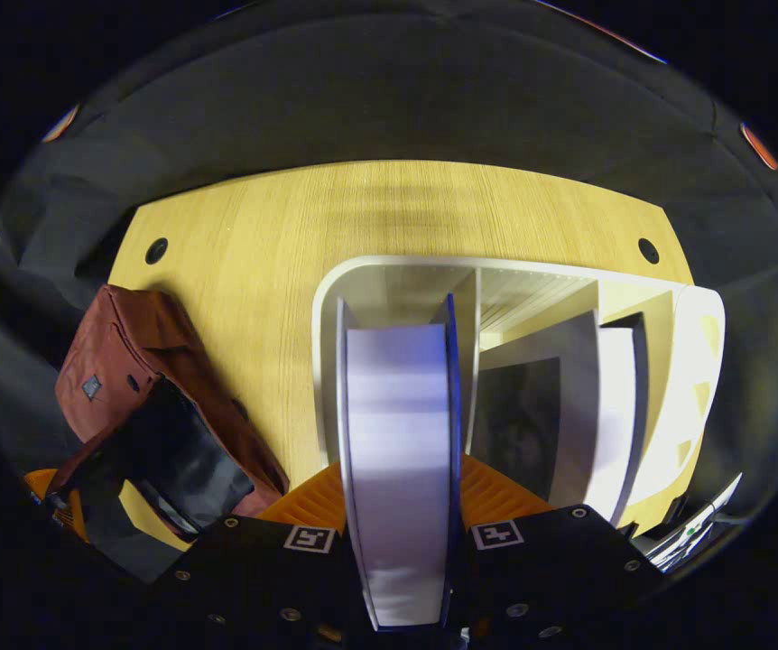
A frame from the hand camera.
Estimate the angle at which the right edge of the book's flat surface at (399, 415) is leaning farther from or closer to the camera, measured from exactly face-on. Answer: 0°.
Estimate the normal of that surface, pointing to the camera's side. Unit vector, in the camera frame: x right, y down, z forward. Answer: [-0.03, -0.24, -0.97]
